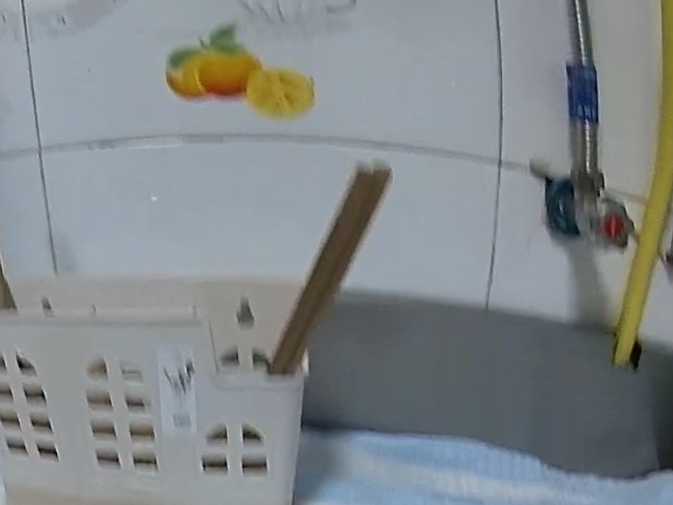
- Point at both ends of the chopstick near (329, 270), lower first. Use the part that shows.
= (276, 377) and (378, 163)
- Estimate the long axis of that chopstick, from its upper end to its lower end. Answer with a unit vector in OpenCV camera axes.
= (-0.35, 0.72, 0.60)
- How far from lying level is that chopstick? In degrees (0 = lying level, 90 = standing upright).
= 59 degrees.
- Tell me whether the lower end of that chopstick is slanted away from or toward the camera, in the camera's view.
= Away.
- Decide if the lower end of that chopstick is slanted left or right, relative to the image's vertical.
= Left.
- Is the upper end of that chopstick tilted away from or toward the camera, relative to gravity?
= Toward.
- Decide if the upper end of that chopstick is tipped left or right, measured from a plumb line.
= Right.
